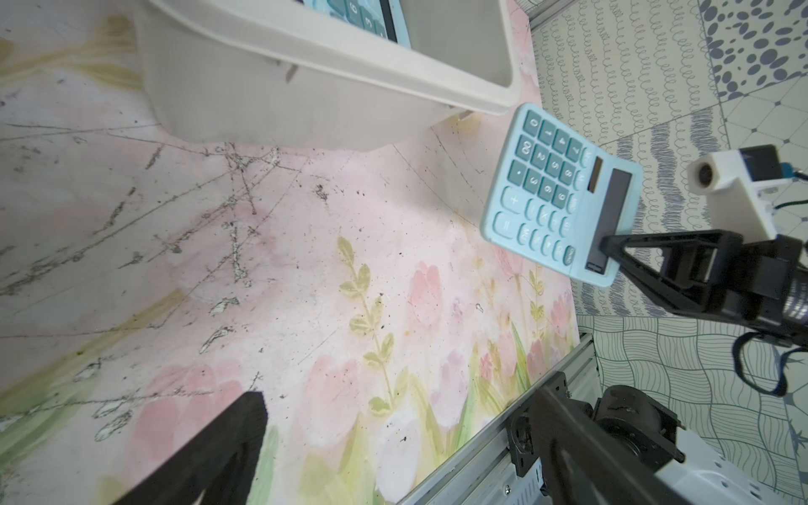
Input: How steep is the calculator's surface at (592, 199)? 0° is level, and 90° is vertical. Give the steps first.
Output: Normal (right, down, forward): x=0.28, y=0.06, z=-0.96
Up: x=0.67, y=-0.12, z=-0.73
Result: 28 degrees
